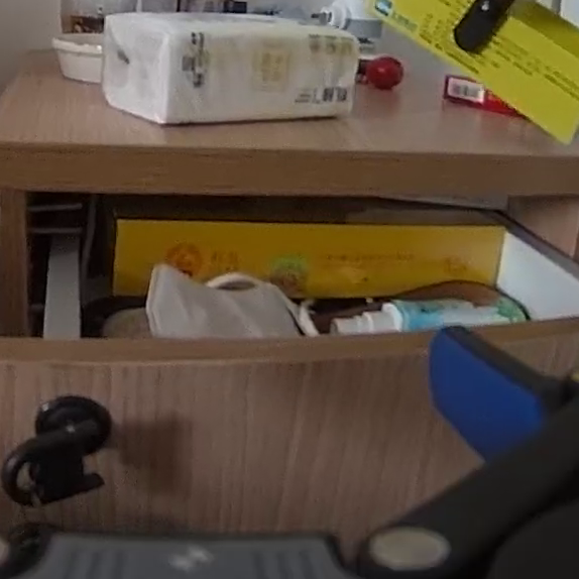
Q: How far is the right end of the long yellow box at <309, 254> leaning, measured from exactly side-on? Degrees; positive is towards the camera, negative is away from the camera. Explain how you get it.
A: Ends: right <504, 259>; left <113, 245>
Axis, left to right (right, down, forward): [0.92, 0.02, 0.40]
Result: -27
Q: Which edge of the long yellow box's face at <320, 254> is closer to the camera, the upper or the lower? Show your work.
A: Normal (right, down, forward): [0.36, 0.35, -0.86]
Result: Upper.
